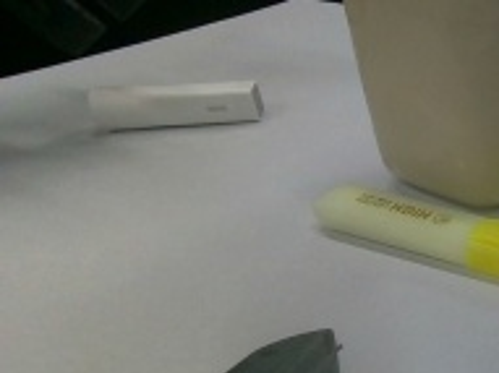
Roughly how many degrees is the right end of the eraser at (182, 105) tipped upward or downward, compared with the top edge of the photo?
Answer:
3° up
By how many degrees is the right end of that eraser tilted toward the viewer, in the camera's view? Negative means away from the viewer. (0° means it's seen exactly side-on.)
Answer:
24
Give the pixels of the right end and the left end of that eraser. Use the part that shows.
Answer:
(262, 101) and (90, 109)
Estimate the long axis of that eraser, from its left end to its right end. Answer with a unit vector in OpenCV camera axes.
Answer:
[0.93, -0.12, -0.35]
